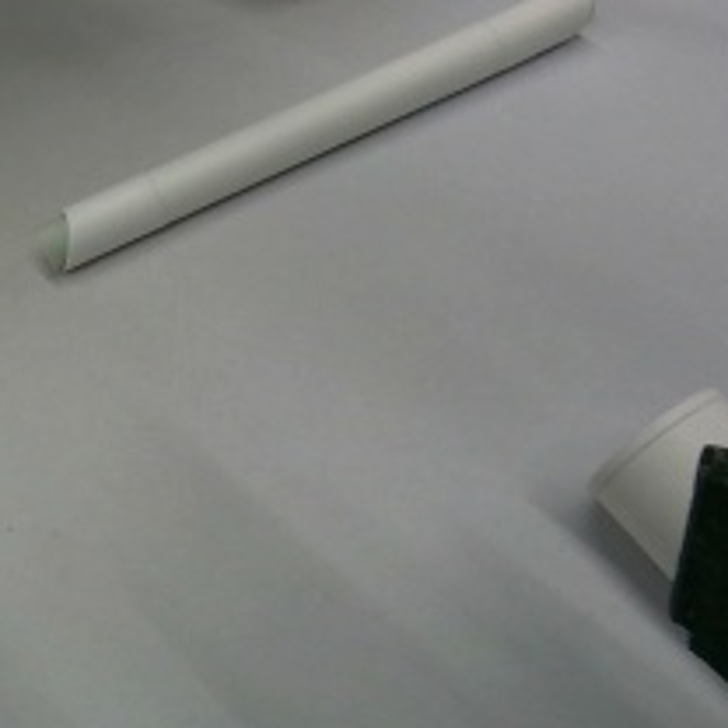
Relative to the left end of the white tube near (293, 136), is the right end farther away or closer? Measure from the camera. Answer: Farther away.
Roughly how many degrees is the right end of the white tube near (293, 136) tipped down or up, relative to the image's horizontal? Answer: Up by 24°.
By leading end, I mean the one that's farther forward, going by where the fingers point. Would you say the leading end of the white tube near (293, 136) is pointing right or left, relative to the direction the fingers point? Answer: Right.
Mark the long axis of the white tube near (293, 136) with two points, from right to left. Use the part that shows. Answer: (594, 5) and (35, 250)
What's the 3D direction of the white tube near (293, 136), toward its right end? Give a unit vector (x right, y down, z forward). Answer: (0.85, -0.42, 0.31)
